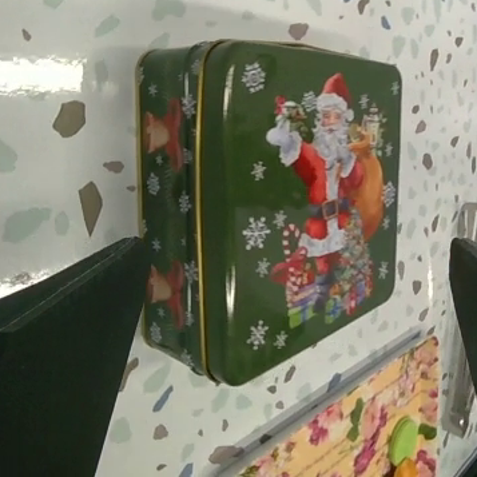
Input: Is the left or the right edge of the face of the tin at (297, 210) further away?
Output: The right edge
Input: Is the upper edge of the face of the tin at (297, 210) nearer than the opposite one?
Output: Yes
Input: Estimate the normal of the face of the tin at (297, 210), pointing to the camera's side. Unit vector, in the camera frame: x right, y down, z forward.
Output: x=0.69, y=0.16, z=-0.70
